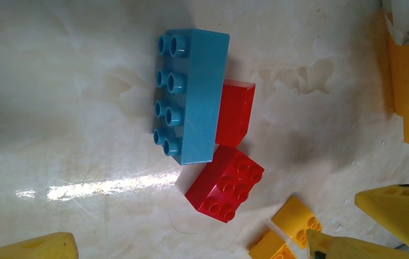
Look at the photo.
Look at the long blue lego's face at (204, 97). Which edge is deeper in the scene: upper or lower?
lower

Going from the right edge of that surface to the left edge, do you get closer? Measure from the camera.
yes

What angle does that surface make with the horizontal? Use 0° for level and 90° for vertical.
2 degrees

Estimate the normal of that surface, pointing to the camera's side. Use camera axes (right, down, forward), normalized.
x=0.45, y=0.30, z=-0.84

